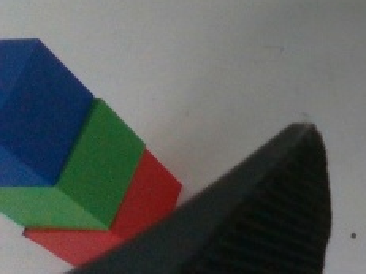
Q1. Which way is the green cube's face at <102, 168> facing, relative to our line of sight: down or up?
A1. Down.

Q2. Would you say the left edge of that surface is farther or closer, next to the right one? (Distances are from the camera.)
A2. Closer.

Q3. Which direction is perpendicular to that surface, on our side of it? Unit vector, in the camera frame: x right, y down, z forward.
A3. (0.84, 0.07, -0.54)

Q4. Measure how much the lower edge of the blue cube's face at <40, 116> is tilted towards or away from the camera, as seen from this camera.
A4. Away from the camera by 2 deg.

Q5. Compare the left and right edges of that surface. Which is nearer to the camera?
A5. The left edge.

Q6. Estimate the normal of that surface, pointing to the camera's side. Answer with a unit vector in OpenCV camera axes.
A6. (0.84, 0.03, -0.55)

